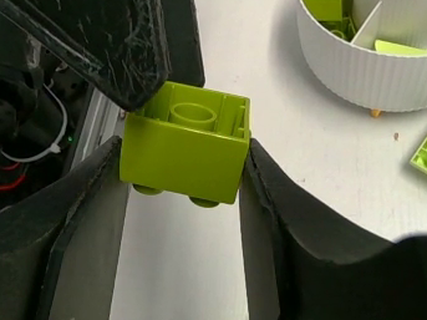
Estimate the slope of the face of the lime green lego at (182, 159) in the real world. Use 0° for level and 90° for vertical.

53°.

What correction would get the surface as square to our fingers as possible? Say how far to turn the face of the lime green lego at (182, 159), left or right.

Turn it 7° right.

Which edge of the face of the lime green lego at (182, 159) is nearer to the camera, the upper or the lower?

The upper edge.

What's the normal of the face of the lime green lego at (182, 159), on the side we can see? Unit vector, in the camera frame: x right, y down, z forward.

(-0.09, 0.48, -0.87)

